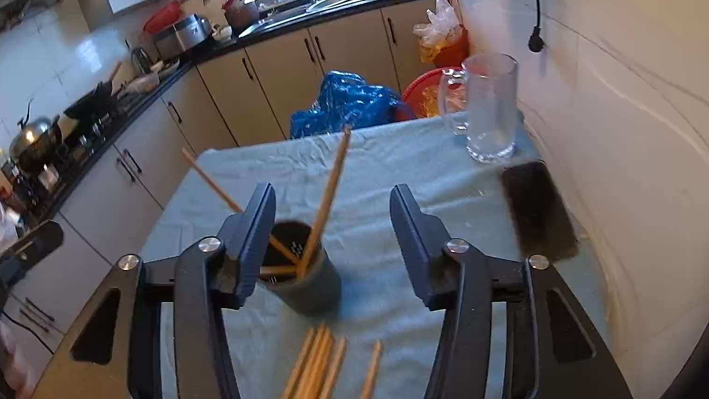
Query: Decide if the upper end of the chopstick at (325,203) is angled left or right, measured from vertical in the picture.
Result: Right.
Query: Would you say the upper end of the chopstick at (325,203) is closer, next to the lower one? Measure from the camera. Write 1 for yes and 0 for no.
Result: 1
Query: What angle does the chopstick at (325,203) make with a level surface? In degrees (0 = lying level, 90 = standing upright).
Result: 53 deg.
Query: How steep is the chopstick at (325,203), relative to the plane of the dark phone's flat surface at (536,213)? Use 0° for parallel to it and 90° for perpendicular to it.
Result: 49 deg.
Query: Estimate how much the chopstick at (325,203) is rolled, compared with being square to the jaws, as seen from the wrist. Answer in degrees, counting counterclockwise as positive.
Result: -16
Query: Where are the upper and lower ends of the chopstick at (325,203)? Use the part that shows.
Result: (350,126) and (300,279)
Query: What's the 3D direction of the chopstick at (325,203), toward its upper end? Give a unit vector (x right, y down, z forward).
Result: (0.30, -0.83, -0.46)
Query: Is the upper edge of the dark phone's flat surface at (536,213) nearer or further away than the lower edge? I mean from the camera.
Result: Further away.
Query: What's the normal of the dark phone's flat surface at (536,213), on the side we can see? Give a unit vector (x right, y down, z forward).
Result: (-0.30, -0.62, -0.73)
